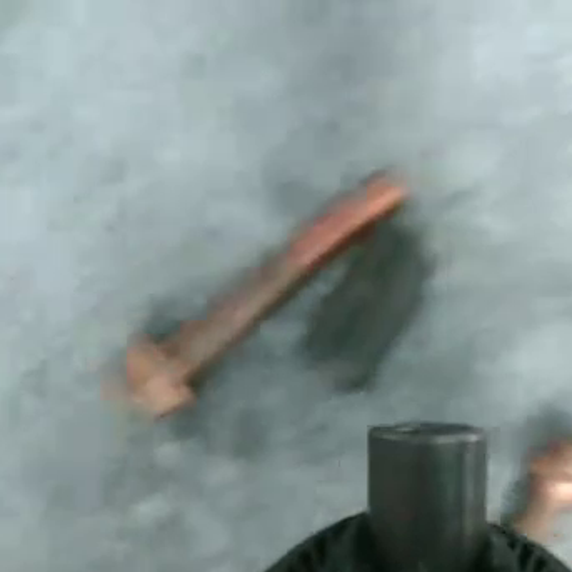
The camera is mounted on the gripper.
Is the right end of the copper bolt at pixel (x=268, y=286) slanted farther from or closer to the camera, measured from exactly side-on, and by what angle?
12 degrees farther
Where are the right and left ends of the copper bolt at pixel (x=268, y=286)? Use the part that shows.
(x=396, y=177) and (x=132, y=399)
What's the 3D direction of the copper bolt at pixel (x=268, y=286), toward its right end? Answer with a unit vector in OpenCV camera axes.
(0.74, -0.64, 0.22)
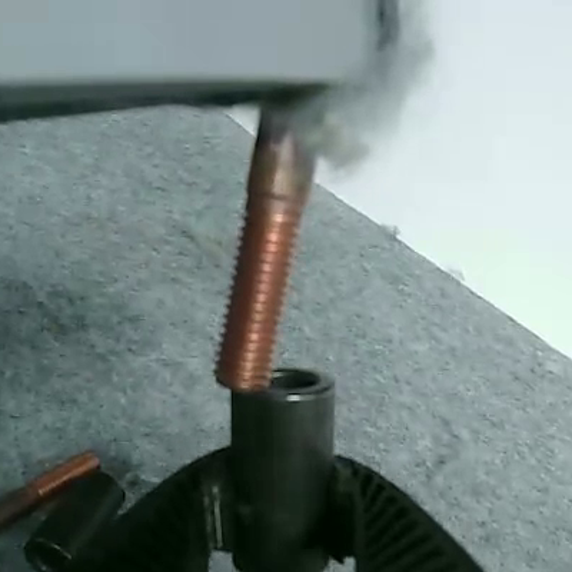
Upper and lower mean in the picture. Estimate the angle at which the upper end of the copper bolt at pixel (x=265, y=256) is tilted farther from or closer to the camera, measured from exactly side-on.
13 degrees closer
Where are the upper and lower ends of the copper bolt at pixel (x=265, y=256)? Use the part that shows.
(x=293, y=114) and (x=239, y=390)
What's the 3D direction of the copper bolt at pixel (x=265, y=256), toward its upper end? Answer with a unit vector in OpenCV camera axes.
(0.20, -0.95, -0.25)
